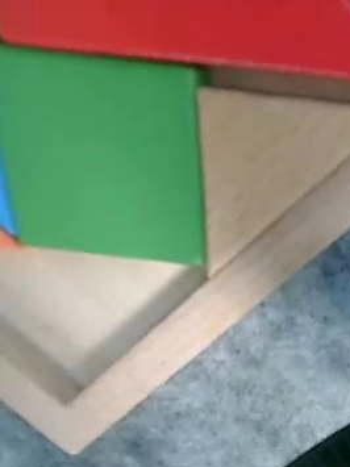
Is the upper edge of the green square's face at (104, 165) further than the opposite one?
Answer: No
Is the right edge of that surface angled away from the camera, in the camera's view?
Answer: No
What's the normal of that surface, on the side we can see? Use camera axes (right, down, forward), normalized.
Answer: x=-0.41, y=0.28, z=-0.87
